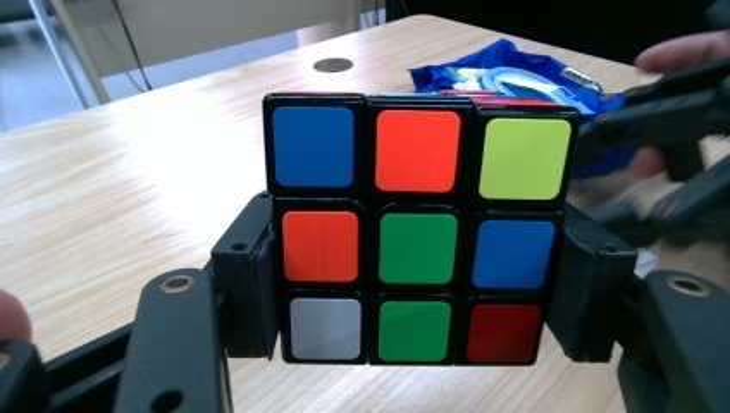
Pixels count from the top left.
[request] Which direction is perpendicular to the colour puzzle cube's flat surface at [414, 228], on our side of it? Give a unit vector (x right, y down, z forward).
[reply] (-0.04, 0.24, -0.97)
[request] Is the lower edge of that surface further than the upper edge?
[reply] Yes.
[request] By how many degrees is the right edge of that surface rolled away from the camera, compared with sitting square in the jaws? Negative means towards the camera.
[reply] -2
